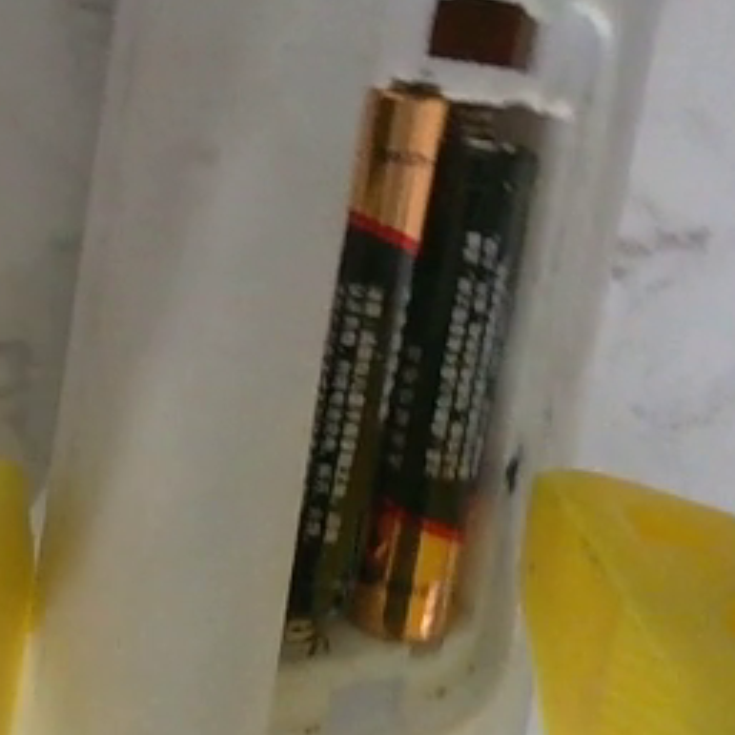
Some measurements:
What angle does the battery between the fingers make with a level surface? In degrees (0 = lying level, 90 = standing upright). 0°.
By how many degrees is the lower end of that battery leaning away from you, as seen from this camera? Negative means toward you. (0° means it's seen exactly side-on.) 16
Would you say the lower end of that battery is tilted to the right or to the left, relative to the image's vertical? To the left.
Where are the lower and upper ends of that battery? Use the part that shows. x=304, y=658 and x=409, y=87
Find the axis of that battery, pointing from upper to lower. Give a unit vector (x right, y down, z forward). x=-0.18, y=0.95, z=0.26
